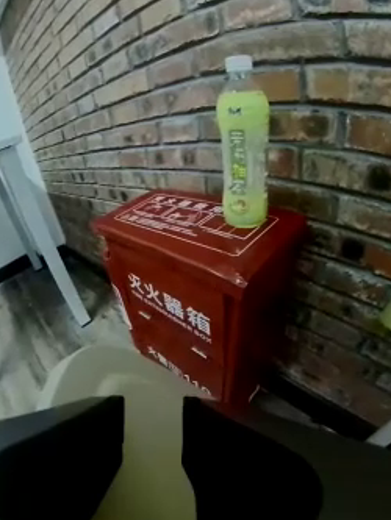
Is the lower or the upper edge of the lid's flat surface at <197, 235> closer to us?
lower
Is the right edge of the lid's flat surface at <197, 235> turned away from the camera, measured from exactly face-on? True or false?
false
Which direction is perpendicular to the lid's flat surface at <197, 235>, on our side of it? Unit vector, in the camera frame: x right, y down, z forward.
[-0.14, -0.79, -0.59]
